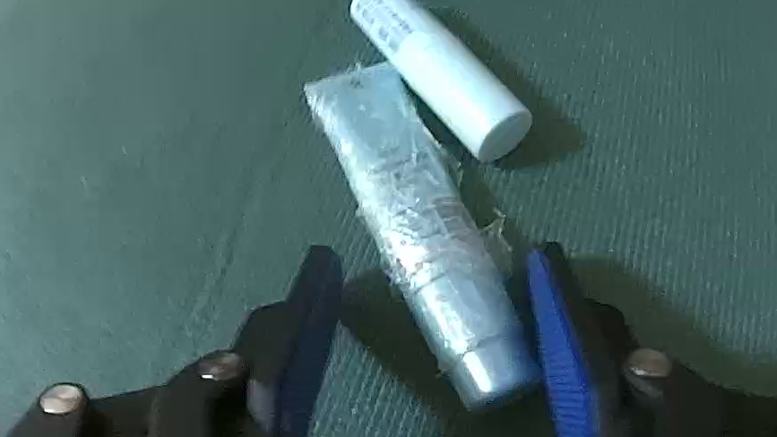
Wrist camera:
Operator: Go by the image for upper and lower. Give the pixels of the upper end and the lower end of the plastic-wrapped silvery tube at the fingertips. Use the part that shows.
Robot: [344, 66] and [508, 396]
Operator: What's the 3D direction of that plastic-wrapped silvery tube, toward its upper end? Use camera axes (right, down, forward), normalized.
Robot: x=-0.34, y=-0.76, z=0.55
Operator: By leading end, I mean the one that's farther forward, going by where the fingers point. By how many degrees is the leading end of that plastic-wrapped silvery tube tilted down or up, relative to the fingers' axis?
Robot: 30 deg up
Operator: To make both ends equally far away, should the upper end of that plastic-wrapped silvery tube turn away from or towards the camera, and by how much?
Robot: turn it 34 deg towards the camera
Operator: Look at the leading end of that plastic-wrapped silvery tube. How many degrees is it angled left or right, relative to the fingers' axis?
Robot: 26 deg left
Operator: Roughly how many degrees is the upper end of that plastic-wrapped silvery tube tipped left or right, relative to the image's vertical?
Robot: 26 deg left
